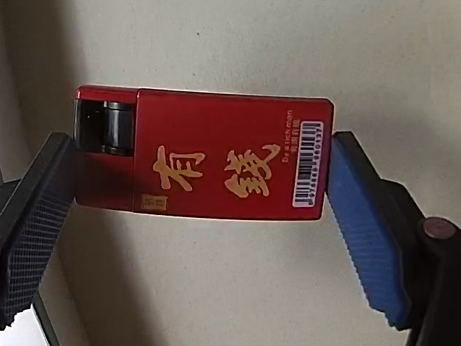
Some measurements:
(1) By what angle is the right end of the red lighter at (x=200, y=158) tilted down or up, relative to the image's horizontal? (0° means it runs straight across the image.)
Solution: Down by 5°
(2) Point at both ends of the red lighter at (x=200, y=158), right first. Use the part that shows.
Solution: (x=331, y=165) and (x=70, y=143)
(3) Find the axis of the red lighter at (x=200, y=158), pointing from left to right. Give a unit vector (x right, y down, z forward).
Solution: [1.00, 0.07, 0.06]
